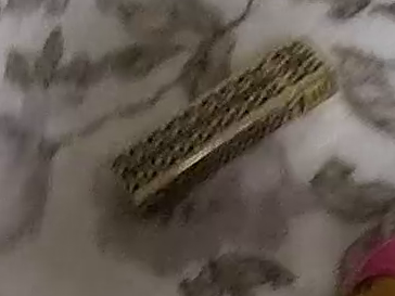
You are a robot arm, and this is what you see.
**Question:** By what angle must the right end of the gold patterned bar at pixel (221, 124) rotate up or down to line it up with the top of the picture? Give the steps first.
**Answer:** Ends: right (323, 55); left (122, 197)
Result: turn it down by 35 deg

